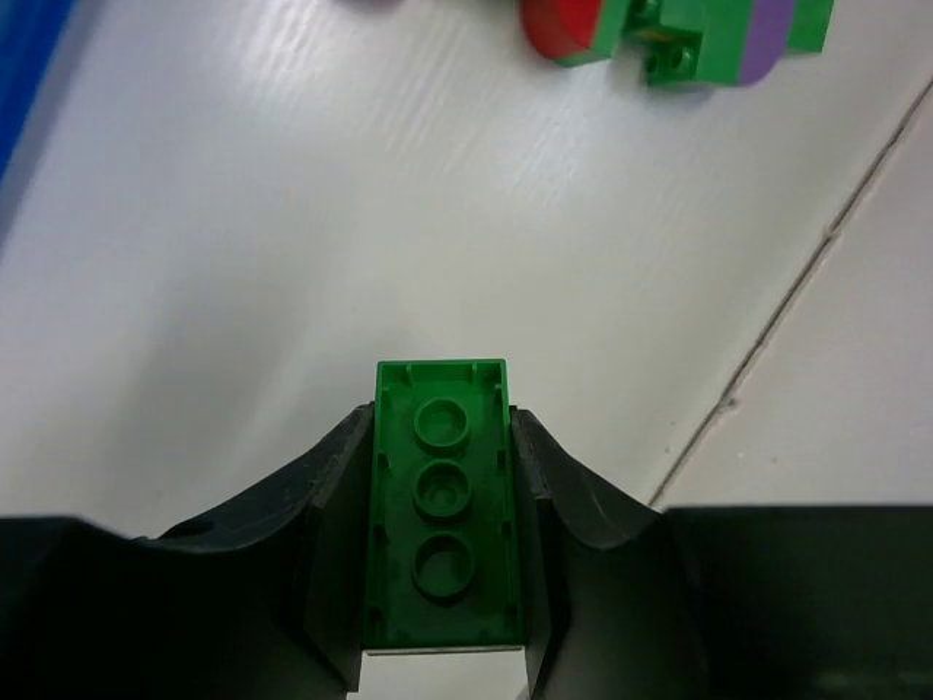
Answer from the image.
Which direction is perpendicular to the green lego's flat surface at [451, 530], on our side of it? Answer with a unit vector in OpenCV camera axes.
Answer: x=0.02, y=-0.58, z=-0.81
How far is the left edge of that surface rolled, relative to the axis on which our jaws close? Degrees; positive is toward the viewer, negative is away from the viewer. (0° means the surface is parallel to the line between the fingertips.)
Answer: 2
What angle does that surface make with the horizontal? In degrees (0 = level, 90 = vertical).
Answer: 56°
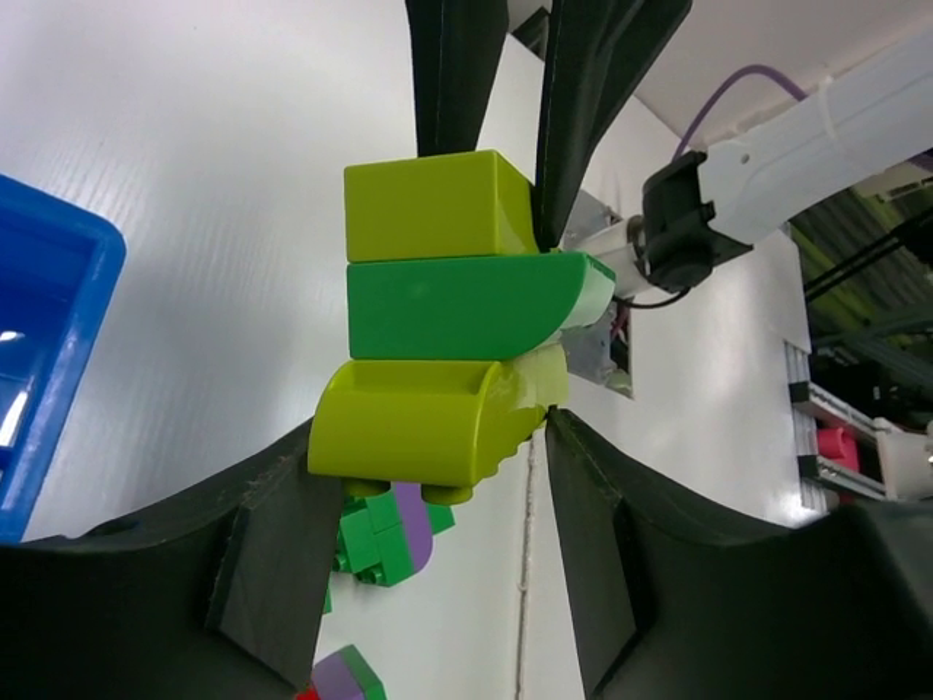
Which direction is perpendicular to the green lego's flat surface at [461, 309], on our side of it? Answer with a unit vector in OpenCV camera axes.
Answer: x=-0.28, y=0.09, z=-0.96
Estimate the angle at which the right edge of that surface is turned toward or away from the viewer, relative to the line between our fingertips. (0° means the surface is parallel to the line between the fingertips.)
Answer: Toward by 16°
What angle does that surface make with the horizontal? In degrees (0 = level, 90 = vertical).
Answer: 59°
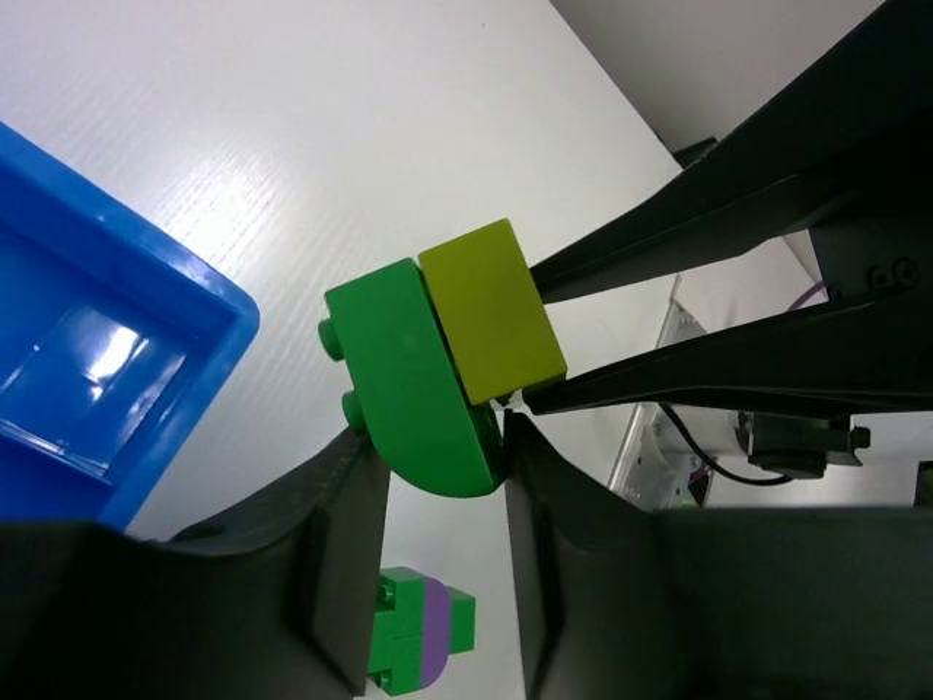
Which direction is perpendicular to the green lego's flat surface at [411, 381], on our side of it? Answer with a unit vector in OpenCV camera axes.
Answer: x=-0.16, y=-0.11, z=-0.98
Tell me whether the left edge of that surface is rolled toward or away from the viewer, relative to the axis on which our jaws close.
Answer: Away
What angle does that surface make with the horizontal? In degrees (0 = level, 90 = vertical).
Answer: 44°
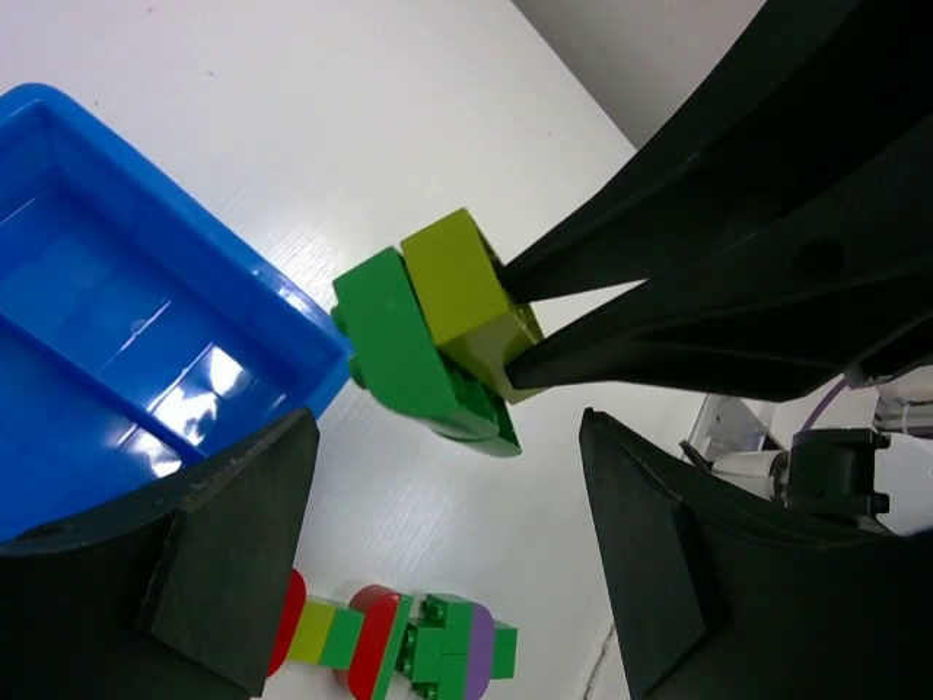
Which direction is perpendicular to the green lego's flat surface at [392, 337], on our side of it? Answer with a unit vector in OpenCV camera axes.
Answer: x=-0.34, y=-0.31, z=-0.89
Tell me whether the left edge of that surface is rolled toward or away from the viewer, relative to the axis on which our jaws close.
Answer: Away
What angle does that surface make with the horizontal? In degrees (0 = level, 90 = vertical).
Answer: 51°
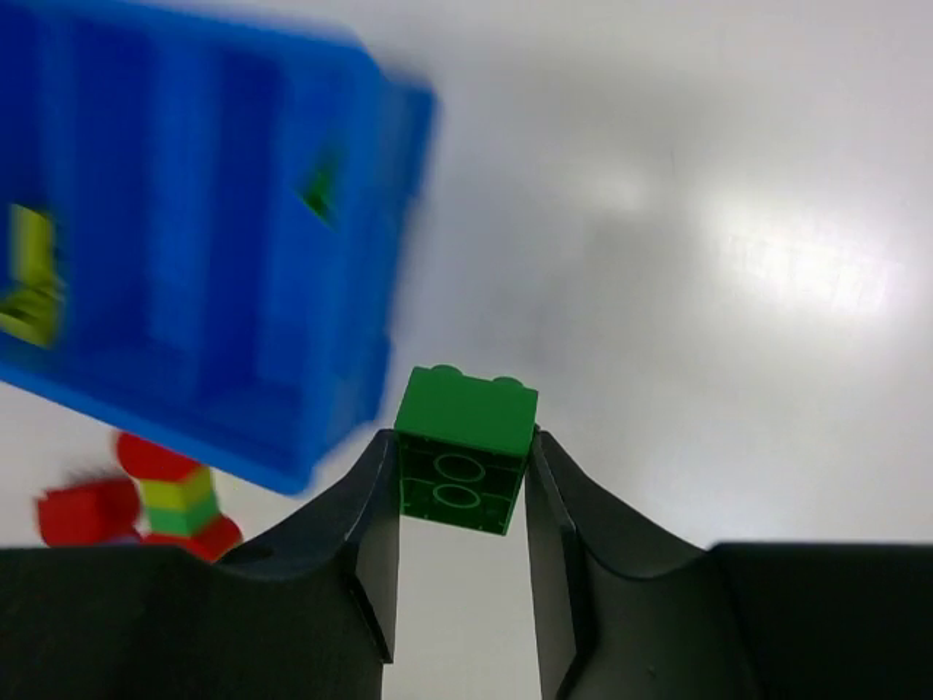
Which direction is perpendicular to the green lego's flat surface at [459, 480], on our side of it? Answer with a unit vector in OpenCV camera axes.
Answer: x=-0.17, y=0.73, z=-0.67
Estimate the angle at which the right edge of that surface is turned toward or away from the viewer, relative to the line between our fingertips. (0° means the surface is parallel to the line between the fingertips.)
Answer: Toward by 10°
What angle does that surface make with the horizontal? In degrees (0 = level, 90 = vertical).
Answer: 31°
